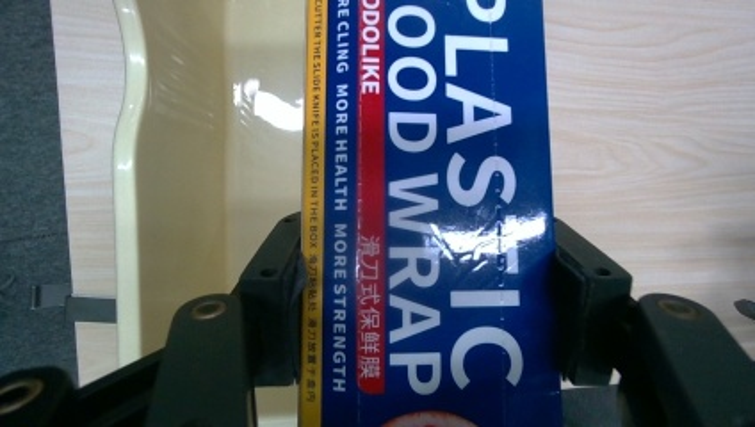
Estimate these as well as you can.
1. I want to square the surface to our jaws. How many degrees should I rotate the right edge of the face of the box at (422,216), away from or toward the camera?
turn it 3 degrees toward the camera
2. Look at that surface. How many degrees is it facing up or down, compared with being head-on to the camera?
8 degrees up
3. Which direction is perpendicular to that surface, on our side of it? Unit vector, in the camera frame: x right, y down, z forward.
[0.06, -0.14, -0.99]
